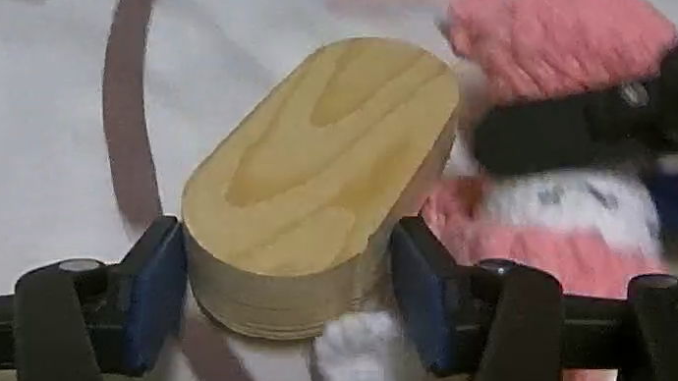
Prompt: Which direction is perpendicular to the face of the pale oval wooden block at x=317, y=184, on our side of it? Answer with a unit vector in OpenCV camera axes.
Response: x=0.03, y=-0.60, z=-0.80

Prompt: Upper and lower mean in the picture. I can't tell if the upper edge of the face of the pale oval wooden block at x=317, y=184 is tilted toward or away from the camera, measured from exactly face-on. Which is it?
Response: Away from the camera

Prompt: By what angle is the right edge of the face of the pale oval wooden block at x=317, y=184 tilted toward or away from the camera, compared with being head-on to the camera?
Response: 0 deg

